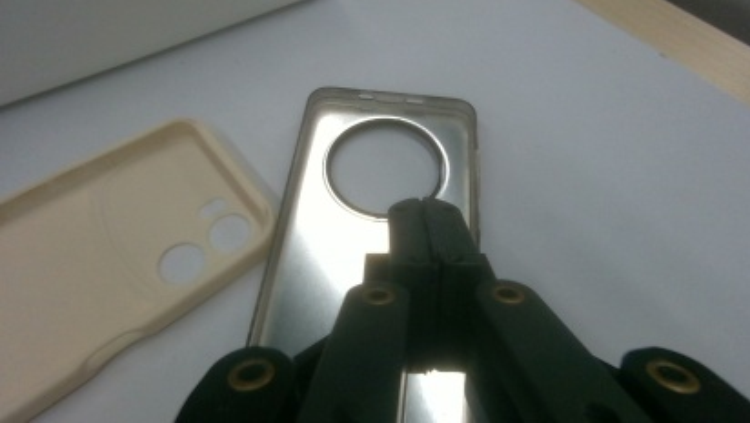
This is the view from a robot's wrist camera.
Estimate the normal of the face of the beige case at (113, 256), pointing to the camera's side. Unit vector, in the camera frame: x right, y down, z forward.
(0.03, -0.49, -0.87)
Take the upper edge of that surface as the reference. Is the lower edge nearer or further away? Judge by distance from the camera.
Nearer.
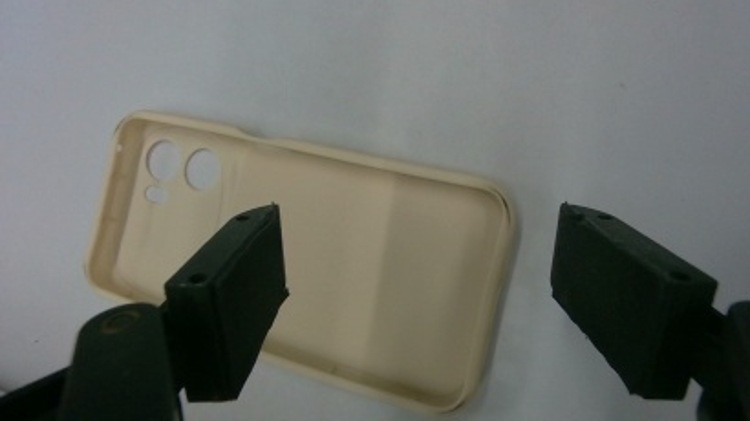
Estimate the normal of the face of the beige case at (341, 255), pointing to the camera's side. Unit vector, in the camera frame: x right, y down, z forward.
(-0.28, -0.03, -0.96)
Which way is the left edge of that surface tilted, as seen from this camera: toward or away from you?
Away.
